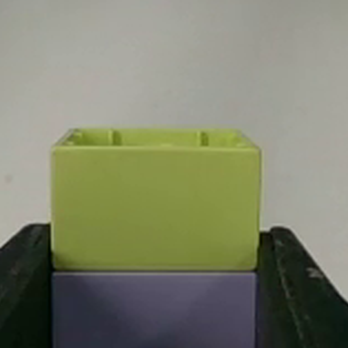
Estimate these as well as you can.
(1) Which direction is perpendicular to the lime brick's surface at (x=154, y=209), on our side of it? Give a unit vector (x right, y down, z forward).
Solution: [-0.01, 0.17, -0.99]
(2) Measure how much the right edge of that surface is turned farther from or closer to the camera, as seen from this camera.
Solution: 2 degrees closer to the camera
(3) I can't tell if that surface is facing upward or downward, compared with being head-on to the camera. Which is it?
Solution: downward
